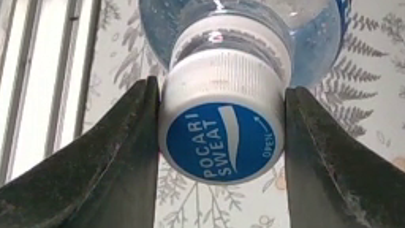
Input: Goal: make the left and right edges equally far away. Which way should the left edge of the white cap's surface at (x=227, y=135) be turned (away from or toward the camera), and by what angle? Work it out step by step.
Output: Normal (right, down, forward): (-0.07, 0.62, -0.78)
Result: Turn it toward the camera by 3°
